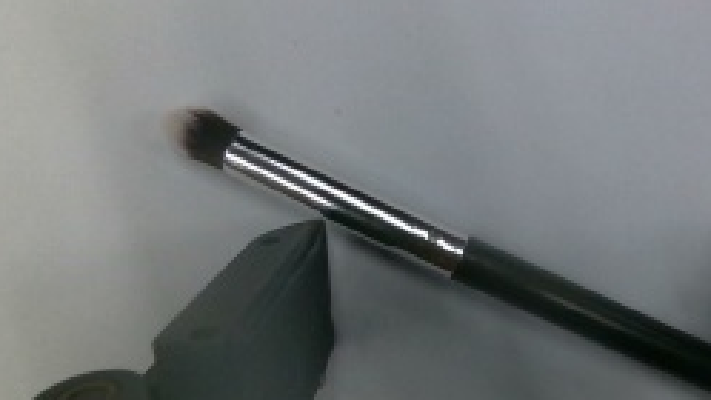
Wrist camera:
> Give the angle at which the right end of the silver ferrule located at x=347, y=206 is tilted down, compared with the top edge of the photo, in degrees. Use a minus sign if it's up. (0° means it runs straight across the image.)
26
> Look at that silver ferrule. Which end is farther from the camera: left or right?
The left end.
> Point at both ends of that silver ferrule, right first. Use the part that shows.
x=459, y=260 and x=227, y=148
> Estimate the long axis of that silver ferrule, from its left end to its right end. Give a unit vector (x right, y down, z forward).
[0.88, 0.43, -0.18]
